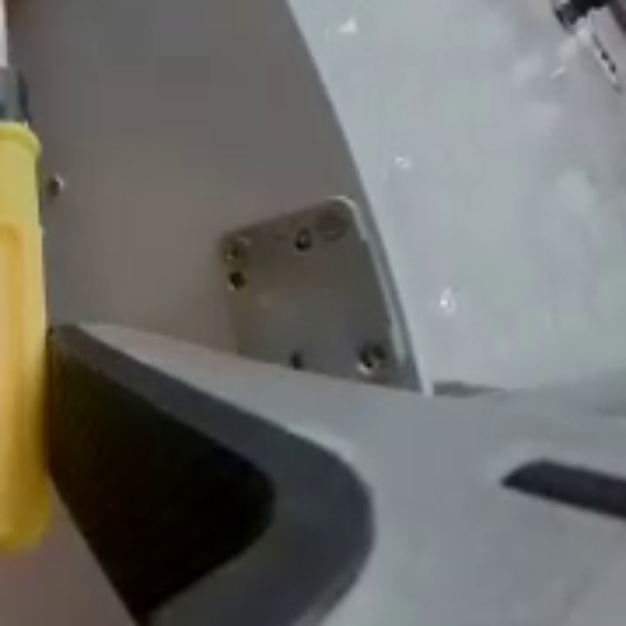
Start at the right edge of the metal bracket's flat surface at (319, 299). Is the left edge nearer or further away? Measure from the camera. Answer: further away
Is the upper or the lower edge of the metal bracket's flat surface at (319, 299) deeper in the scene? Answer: the lower edge
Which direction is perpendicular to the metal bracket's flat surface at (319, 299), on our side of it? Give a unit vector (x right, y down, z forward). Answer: (-0.27, 0.17, -0.95)
